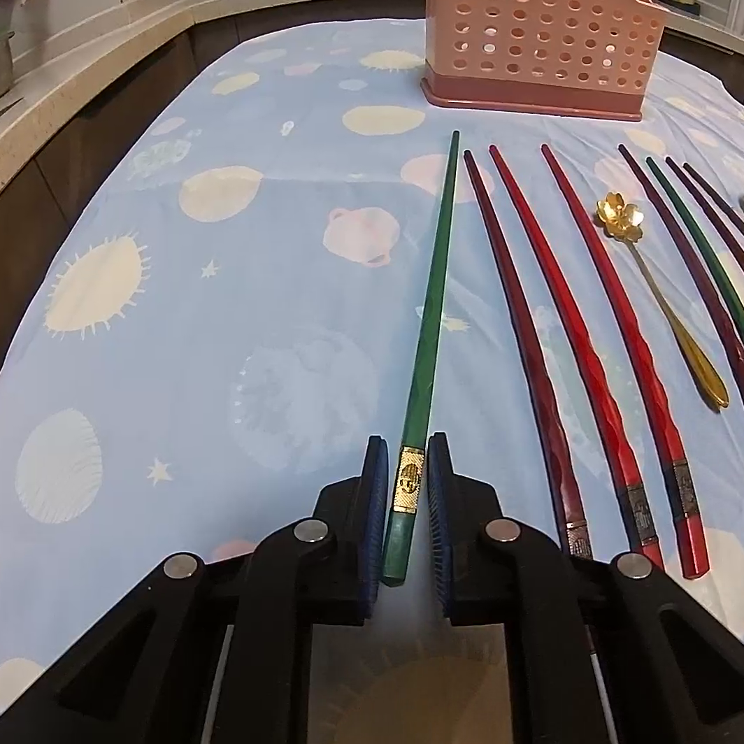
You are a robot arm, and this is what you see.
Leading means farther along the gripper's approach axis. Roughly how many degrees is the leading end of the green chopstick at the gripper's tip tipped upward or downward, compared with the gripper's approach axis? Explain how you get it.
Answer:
Ends: upper x=456, y=130; lower x=391, y=586
Axis, lower to upper (right, down, forward): x=0.19, y=-0.84, z=0.51
Fingers: x=0.07, y=-0.34, z=0.94
Result: 38 deg up
